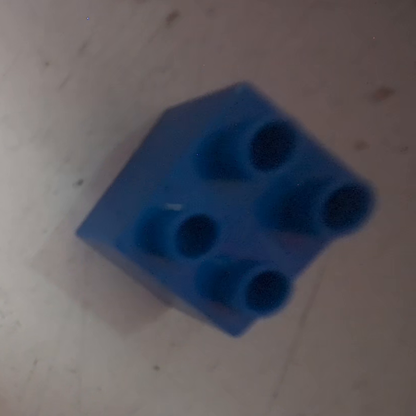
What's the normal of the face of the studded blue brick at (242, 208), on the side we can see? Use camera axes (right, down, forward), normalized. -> x=0.54, y=0.07, z=-0.84
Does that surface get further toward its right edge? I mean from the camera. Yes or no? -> Yes.
